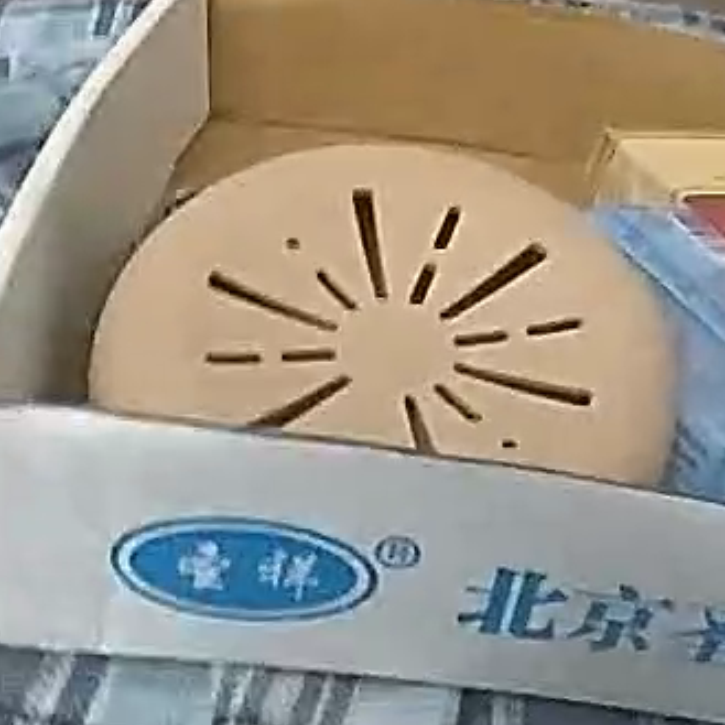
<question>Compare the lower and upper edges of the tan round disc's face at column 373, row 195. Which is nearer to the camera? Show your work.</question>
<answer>Normal (right, down, forward): [0.13, -0.54, -0.83]
Result: Lower</answer>
